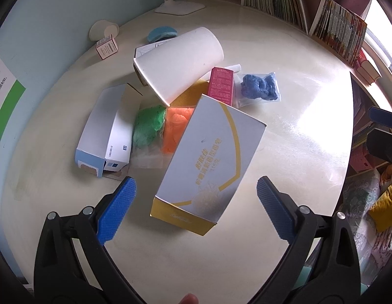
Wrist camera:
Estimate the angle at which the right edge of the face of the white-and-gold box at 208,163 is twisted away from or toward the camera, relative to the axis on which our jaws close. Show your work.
Normal (right, down, forward): (-0.03, 0.06, -1.00)
Line between the fingertips: (1.00, 0.01, 0.01)
Result: 2 deg toward the camera.

